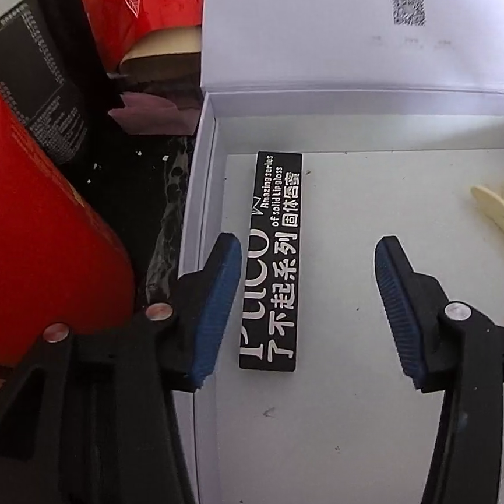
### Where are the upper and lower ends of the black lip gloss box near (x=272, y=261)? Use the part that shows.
(x=279, y=152) and (x=268, y=370)

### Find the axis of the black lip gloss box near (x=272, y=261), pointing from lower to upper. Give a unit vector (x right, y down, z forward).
(0.08, -0.95, 0.31)

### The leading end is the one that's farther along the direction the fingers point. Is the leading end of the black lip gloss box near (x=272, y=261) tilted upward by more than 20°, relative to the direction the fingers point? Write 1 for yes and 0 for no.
1

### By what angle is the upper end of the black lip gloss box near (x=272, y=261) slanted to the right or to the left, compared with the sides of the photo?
3° to the right.

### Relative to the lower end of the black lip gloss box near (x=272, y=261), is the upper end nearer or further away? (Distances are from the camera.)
Further away.

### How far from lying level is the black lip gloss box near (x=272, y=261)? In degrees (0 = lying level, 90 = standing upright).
0°.

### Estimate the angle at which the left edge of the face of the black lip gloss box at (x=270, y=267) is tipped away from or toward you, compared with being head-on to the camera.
3° away from me.

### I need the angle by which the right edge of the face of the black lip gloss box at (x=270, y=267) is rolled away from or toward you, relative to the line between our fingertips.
1° away from me.

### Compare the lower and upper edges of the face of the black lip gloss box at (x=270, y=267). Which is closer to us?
The lower edge.

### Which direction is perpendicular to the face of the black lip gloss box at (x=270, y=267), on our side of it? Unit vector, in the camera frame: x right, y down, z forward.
(-0.10, -0.32, -0.94)

